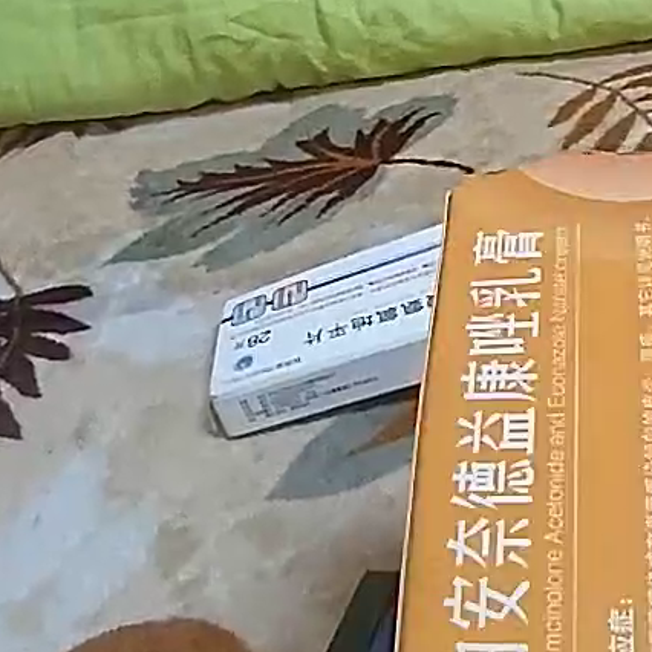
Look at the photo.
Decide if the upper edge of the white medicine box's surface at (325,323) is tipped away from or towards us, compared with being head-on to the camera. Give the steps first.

Normal (right, down, forward): (-0.35, -0.73, -0.59)
Result: Away

